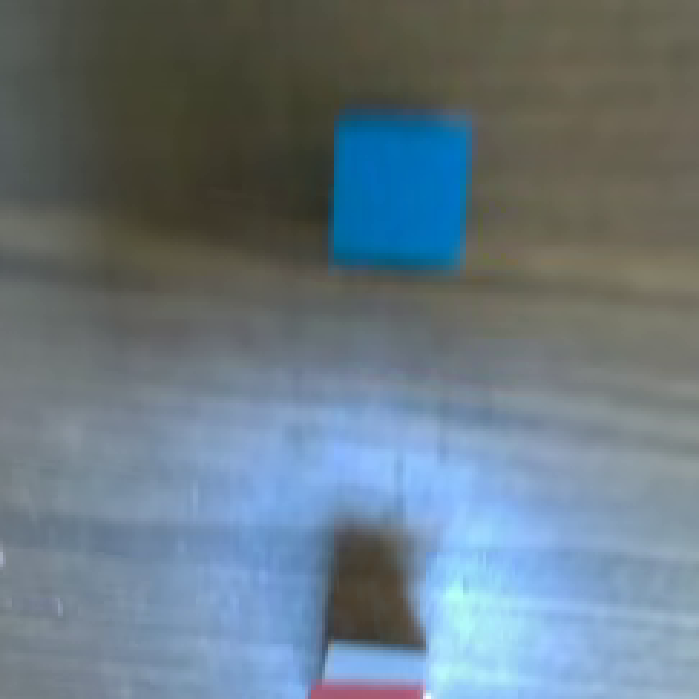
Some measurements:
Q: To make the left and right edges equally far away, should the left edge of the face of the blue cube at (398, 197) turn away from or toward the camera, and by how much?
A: Turn it away from the camera by 2°
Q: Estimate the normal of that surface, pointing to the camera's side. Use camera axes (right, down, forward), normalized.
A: [-0.01, -0.01, -1.00]
